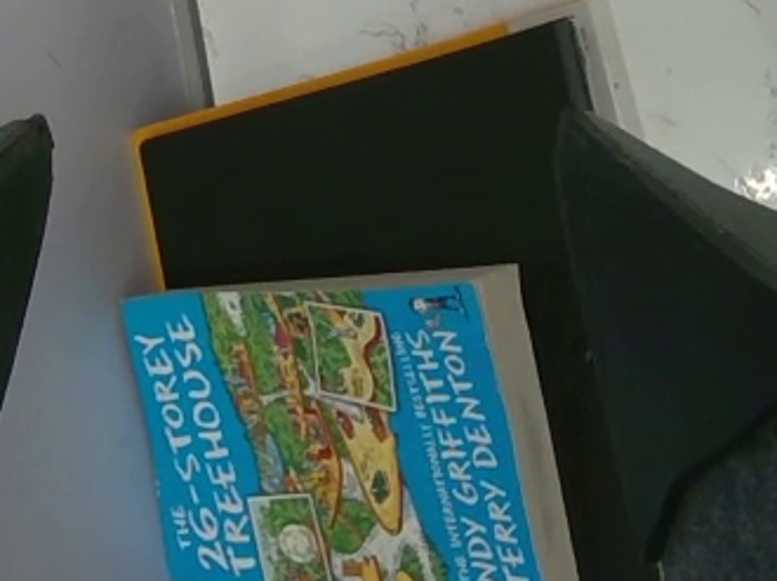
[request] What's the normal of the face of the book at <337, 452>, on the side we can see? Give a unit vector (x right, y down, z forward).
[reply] [-0.59, 0.24, -0.77]
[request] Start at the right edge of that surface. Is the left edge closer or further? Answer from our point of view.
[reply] further
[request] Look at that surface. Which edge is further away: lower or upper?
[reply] the lower edge
